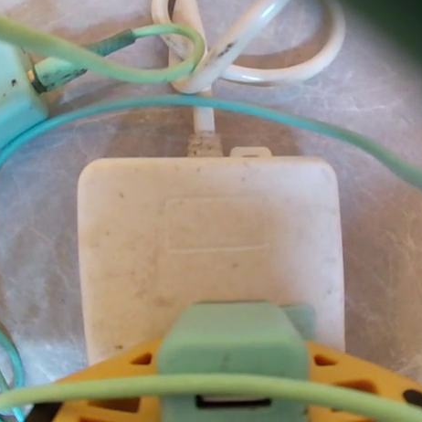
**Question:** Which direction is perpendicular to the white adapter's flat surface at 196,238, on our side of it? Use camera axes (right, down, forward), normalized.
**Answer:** [0.13, -0.09, -0.99]

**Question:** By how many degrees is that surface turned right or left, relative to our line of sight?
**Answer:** 5 deg right

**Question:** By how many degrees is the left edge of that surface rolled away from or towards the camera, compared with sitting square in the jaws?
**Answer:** 9 deg towards the camera

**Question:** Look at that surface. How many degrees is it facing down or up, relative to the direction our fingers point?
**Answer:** 40 deg up

